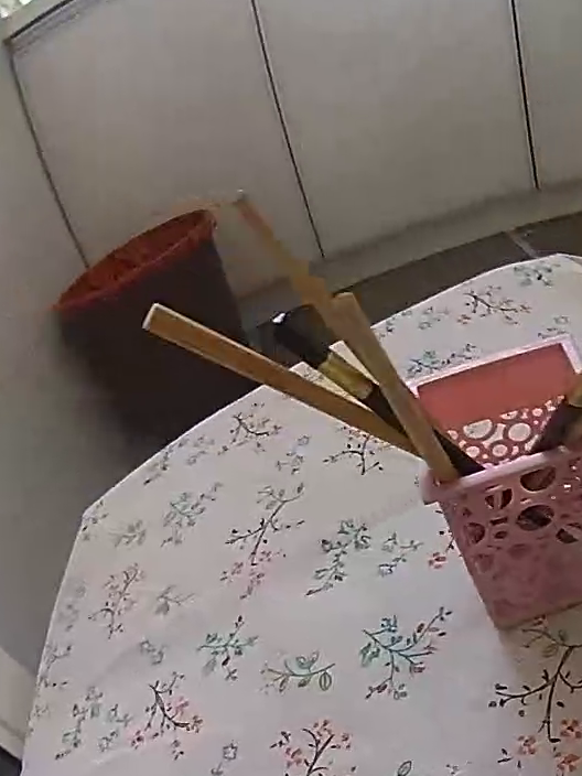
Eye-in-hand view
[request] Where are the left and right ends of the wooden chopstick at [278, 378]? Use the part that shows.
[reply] [147, 315] and [413, 444]
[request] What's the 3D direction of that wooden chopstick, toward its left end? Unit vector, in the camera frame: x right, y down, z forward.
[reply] x=-0.83, y=-0.40, z=-0.39
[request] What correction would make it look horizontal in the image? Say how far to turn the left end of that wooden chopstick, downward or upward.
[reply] turn it downward by 26 degrees
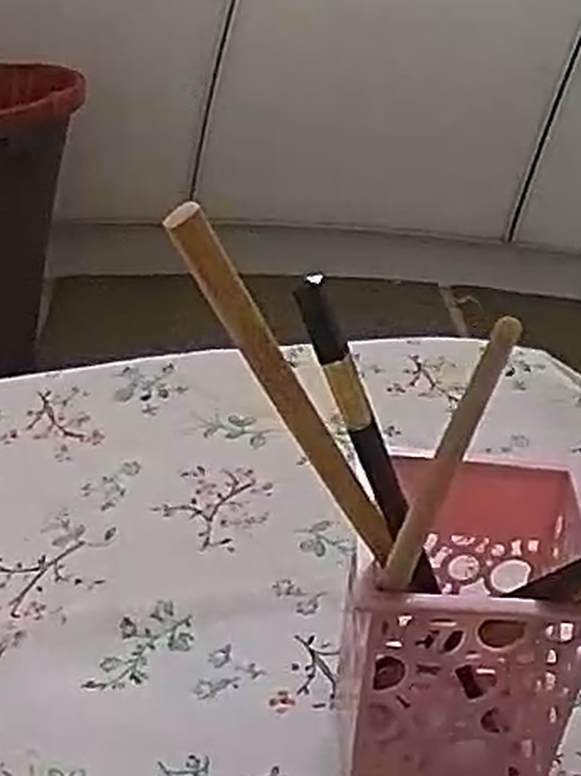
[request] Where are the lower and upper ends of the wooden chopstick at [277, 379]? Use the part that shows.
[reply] [386, 549] and [176, 207]
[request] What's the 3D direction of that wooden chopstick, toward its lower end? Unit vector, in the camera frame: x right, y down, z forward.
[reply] x=0.45, y=0.69, z=0.57
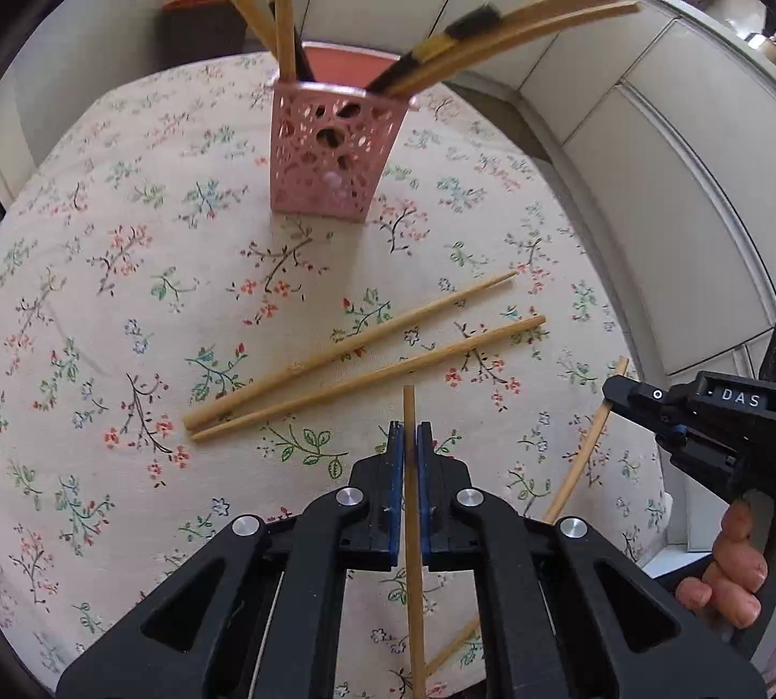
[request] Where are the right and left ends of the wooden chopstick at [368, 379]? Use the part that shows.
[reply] [544, 317] and [192, 438]
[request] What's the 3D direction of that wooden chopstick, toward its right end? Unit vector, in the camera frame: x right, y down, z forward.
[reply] x=0.89, y=-0.28, z=0.37
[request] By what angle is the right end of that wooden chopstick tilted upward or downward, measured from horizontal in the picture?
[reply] upward by 19 degrees
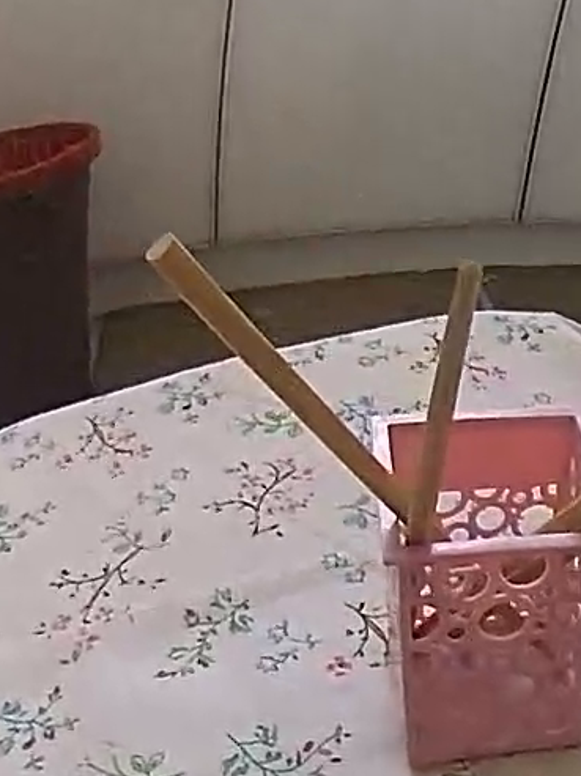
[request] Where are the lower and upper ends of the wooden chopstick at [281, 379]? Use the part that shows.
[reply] [413, 515] and [155, 243]
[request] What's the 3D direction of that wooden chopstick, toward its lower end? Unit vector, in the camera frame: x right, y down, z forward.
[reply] x=0.60, y=0.61, z=0.52
